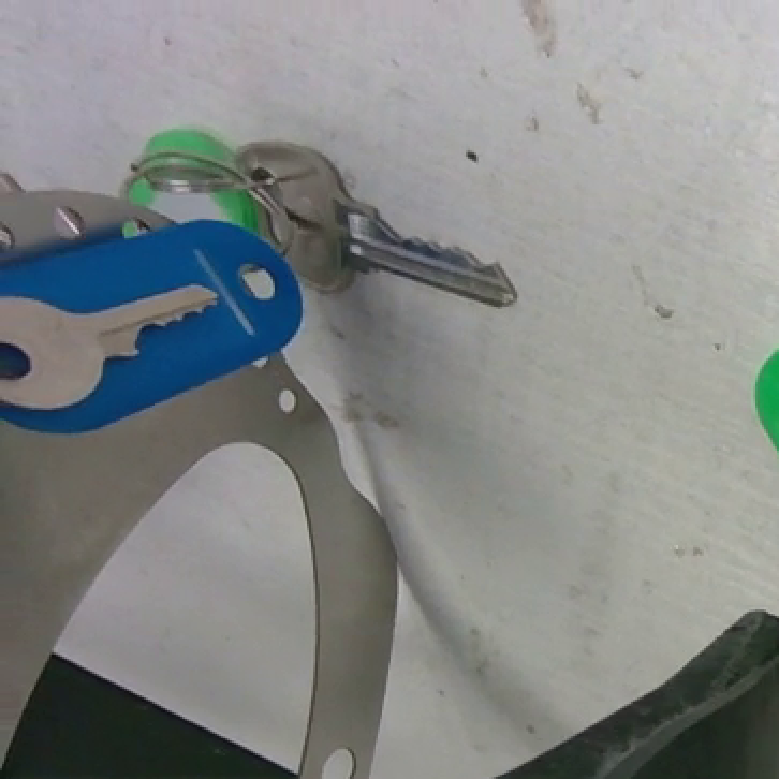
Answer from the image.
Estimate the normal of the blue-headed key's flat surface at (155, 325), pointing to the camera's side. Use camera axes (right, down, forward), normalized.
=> [0.47, -0.01, -0.88]
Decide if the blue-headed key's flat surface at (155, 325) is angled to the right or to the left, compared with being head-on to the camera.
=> to the right
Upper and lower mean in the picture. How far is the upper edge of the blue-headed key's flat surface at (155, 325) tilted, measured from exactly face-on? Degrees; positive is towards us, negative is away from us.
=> -3
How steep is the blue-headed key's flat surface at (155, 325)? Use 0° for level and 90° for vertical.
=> 75°
